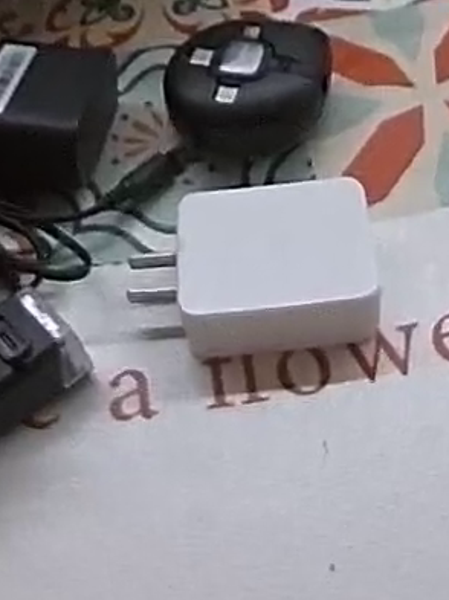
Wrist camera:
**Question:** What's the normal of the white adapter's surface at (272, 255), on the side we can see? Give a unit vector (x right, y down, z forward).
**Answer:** x=-0.11, y=-0.55, z=-0.83

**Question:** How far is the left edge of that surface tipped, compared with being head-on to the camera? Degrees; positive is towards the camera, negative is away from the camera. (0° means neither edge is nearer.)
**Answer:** -5

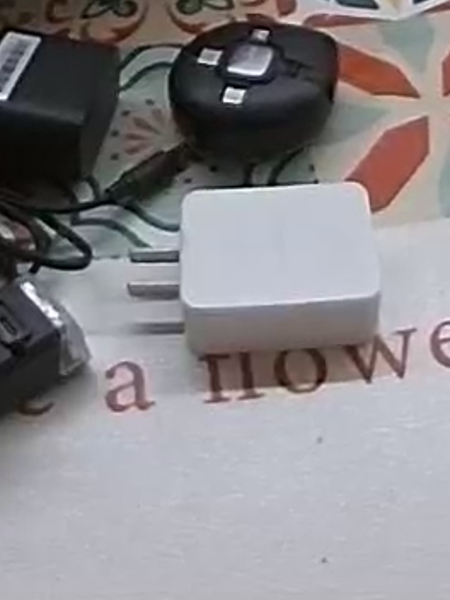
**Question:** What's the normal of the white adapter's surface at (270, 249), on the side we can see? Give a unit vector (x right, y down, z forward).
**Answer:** x=-0.05, y=-0.57, z=-0.82

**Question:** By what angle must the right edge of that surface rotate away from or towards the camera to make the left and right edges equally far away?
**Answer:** turn it 1 degree away from the camera

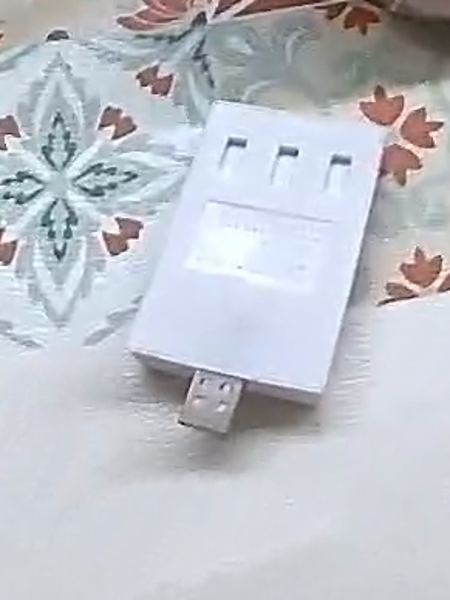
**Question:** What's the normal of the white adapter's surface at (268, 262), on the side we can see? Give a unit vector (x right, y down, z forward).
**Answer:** x=-0.10, y=-0.35, z=-0.93

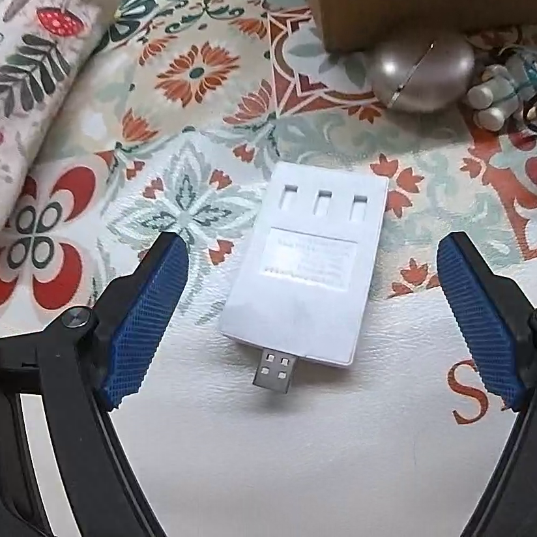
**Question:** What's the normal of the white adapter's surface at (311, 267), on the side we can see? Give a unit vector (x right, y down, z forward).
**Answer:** x=-0.20, y=-0.35, z=-0.91

